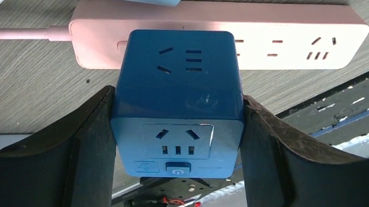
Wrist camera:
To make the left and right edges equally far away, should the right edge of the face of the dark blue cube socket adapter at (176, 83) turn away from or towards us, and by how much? turn it away from us by 1 degree
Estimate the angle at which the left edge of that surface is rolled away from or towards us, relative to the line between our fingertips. 0 degrees
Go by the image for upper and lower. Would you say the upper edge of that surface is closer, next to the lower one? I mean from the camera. no
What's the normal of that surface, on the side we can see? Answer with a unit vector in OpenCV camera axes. (0.00, -0.58, -0.82)
